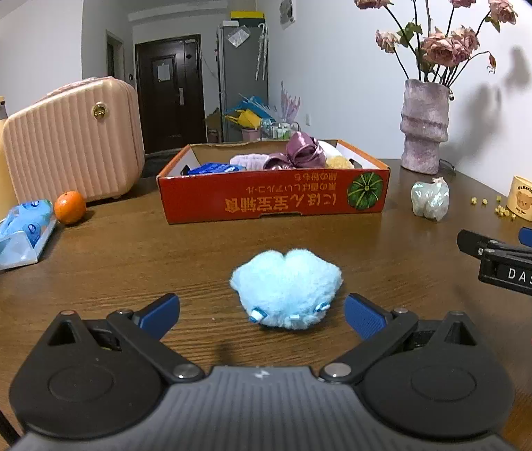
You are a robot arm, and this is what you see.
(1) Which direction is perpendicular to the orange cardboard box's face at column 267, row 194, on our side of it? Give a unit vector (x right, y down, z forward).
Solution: x=0.09, y=0.51, z=-0.85
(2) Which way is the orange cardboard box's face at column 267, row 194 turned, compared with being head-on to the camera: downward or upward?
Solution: Down
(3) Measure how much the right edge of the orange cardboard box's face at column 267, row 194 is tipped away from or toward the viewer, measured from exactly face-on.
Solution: 6 degrees away
